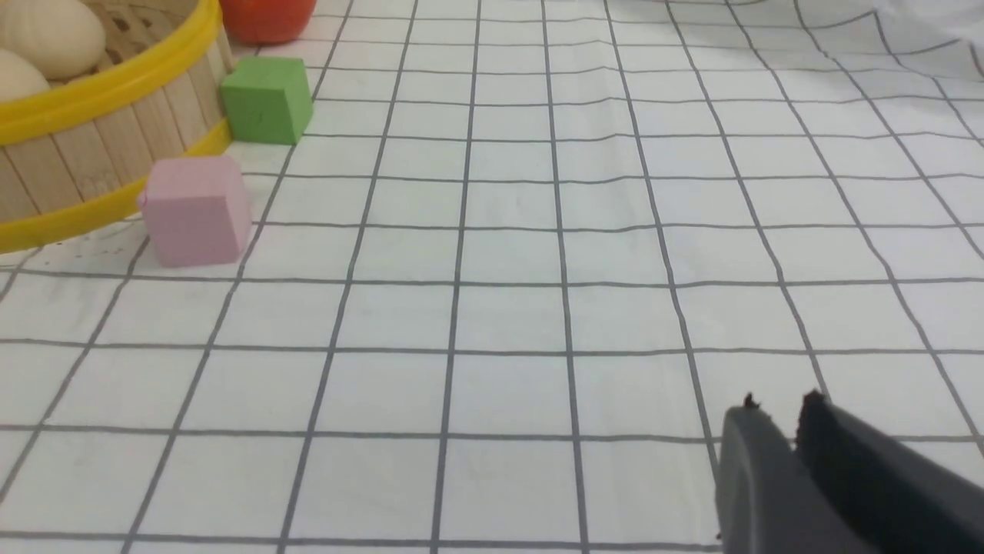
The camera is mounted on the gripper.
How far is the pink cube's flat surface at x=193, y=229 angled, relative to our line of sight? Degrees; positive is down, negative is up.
37
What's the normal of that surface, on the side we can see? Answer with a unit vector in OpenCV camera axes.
(0.14, 0.65, -0.75)
